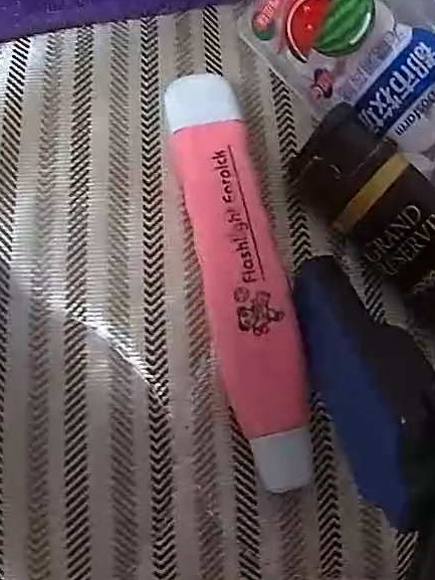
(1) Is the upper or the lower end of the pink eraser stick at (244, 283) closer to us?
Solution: lower
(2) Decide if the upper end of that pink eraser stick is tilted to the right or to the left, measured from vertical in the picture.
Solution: left
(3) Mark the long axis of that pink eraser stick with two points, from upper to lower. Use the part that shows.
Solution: (188, 76) and (293, 489)
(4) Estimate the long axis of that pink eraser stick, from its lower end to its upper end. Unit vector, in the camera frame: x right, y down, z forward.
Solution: (-0.24, -0.96, 0.14)
